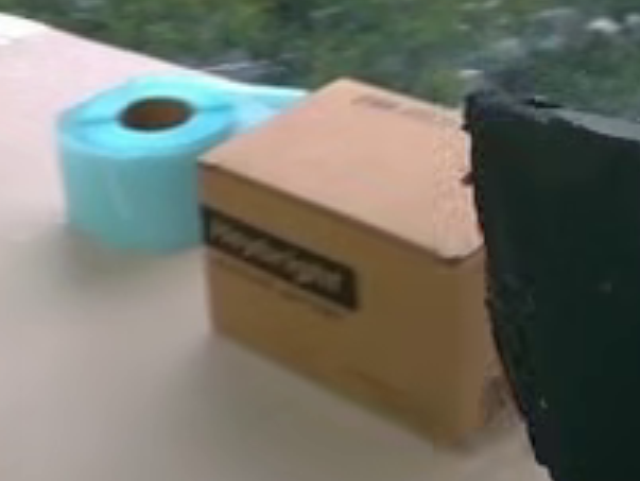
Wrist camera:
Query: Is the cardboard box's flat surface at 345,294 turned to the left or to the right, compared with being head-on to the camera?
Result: left
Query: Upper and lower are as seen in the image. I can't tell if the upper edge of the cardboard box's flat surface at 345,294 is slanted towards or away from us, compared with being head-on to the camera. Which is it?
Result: towards
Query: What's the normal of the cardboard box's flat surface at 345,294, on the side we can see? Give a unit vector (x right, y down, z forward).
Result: (-0.64, 0.37, -0.68)
